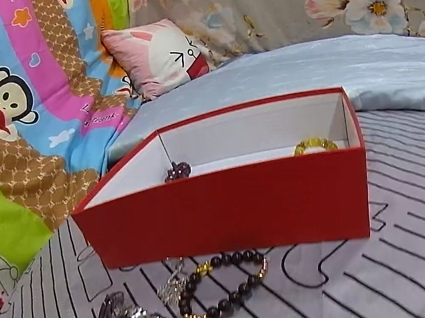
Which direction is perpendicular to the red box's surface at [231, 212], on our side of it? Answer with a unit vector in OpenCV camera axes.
(-0.26, 0.46, -0.85)

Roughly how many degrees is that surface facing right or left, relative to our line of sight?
15° left

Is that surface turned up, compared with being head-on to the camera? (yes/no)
No

